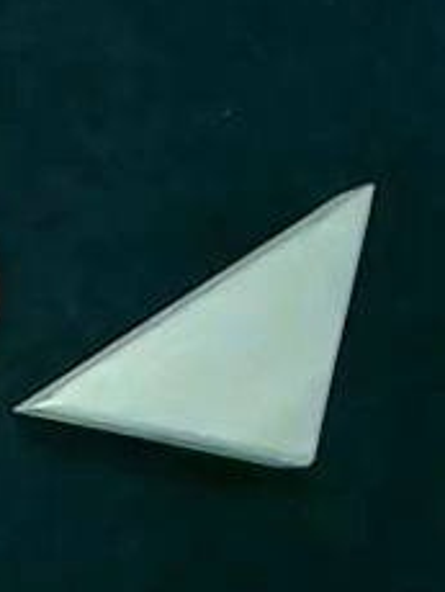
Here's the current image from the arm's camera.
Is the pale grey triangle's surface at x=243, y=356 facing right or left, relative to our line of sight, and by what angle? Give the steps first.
Normal (right, down, forward): [0.42, -0.17, -0.89]
Result: right by 26 deg
